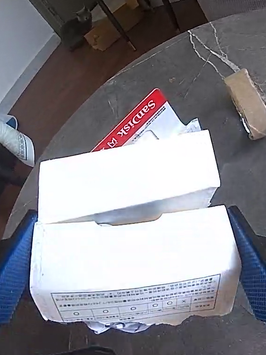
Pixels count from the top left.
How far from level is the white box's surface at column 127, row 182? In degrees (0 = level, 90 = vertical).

24 degrees

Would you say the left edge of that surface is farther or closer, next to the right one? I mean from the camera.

farther

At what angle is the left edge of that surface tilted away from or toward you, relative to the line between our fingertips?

8 degrees away

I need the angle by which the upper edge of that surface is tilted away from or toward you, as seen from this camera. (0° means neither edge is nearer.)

26 degrees away

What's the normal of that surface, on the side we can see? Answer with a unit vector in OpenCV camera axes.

[-0.13, -0.44, -0.89]

